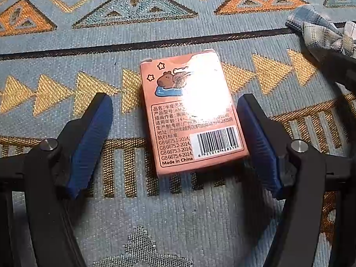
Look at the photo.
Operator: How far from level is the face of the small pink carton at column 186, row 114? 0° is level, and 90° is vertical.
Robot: 1°.
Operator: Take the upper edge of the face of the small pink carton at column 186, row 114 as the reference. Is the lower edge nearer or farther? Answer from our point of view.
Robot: Nearer.
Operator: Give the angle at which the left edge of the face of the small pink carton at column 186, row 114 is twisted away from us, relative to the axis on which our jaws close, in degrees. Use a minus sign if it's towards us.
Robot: 1
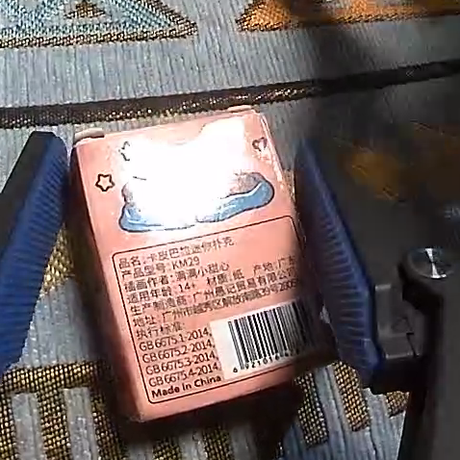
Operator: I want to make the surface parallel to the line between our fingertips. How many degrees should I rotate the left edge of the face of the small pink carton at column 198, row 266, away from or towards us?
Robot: Turn it away from us by 9°.
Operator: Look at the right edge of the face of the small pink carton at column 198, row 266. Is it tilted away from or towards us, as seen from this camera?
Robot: Away from us.
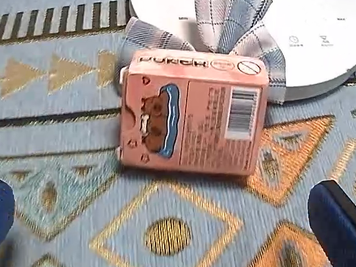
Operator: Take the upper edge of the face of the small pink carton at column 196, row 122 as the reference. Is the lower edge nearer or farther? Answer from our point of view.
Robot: Farther.
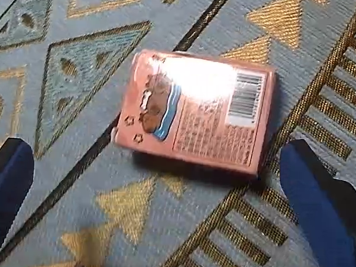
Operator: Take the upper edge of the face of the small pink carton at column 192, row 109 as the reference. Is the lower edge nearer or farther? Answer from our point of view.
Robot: Nearer.
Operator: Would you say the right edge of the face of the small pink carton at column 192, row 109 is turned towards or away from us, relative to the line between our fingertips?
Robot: Towards us.
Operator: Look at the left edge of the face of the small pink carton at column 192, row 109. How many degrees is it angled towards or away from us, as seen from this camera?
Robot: Away from us by 7°.
